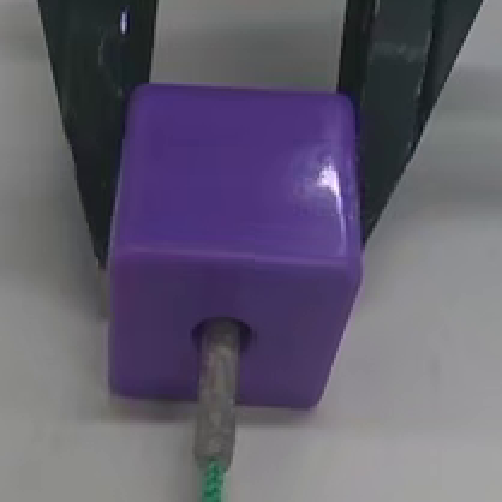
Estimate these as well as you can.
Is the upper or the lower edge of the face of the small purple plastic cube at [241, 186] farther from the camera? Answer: The upper edge
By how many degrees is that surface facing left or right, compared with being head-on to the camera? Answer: 7° right
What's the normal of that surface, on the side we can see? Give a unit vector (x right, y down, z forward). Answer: x=0.10, y=-0.68, z=-0.73
